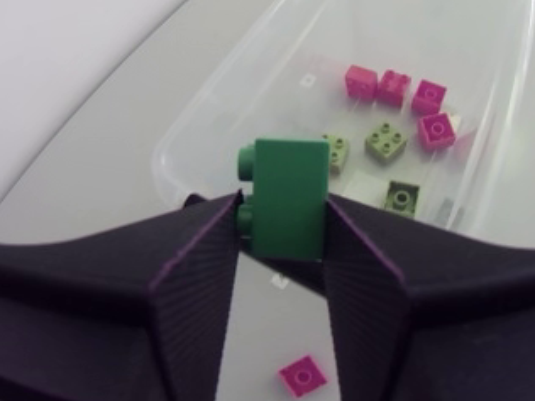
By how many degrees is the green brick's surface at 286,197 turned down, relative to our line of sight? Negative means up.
6
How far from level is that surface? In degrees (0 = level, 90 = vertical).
29°.
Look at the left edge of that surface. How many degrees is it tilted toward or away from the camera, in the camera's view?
0°.
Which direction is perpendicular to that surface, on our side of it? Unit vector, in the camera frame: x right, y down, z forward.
(-0.05, 0.12, -0.99)
